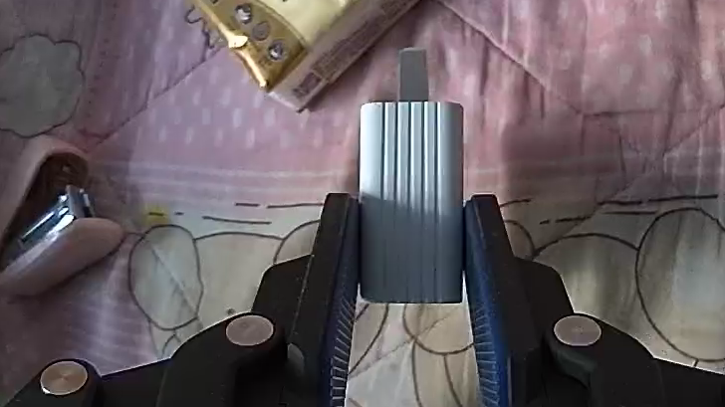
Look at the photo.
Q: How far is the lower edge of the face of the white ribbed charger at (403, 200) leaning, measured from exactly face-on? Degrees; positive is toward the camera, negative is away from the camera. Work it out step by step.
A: Normal (right, down, forward): (-0.12, -0.06, -0.99)
Result: 4
